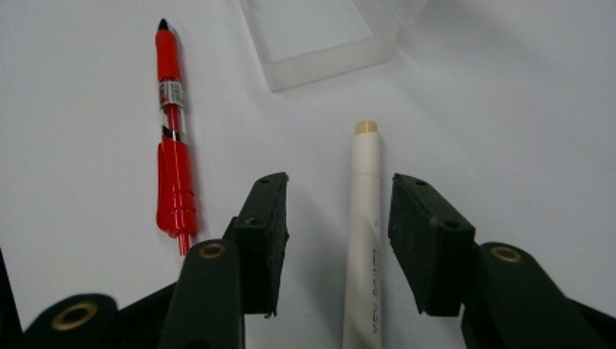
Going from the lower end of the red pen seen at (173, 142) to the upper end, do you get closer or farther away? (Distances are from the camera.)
farther away
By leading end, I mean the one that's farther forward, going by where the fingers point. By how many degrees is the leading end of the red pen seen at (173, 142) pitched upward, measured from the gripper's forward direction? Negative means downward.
45
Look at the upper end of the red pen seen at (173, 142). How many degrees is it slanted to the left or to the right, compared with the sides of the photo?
left by 4 deg
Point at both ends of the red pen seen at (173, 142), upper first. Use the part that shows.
(165, 19) and (180, 255)
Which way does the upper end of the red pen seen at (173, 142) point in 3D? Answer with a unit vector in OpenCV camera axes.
[-0.24, -0.87, 0.43]
